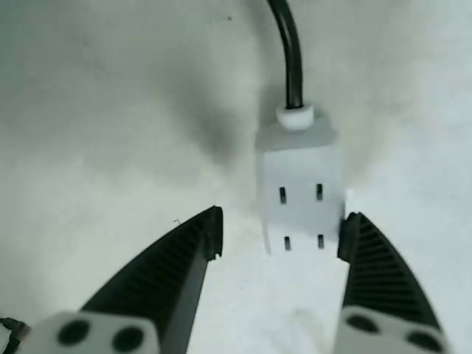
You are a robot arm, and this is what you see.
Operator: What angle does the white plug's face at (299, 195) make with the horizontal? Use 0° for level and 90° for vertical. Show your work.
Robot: Normal (right, down, forward): (-0.10, 0.49, -0.87)
Up: (-0.08, 0.50, -0.87)
Result: 1°.
